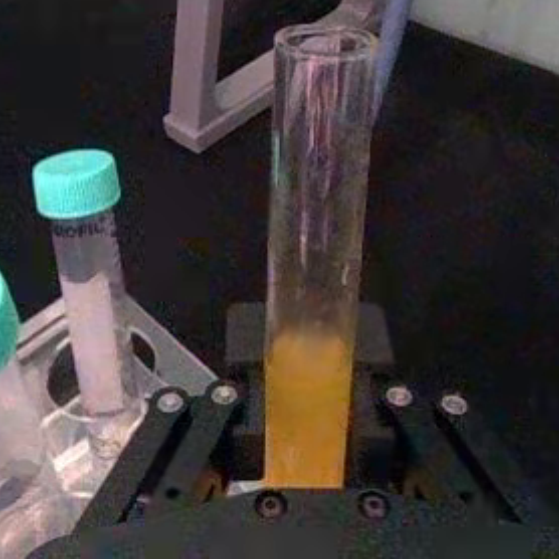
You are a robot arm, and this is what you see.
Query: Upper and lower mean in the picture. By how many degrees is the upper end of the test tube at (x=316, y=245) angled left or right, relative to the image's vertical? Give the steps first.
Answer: Ends: upper (x=331, y=26); lower (x=300, y=489)
Result: right by 4 deg
